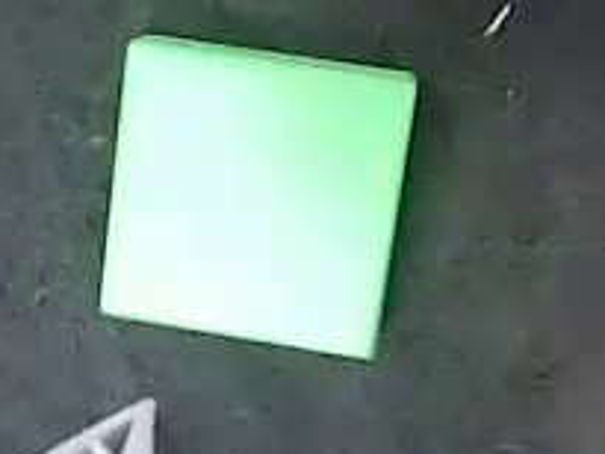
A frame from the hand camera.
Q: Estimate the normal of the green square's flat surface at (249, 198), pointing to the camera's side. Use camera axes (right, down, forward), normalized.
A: x=-0.08, y=0.21, z=-0.97
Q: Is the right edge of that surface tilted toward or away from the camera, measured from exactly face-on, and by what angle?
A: toward the camera by 7 degrees
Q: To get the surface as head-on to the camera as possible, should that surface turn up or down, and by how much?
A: turn it up by 11 degrees
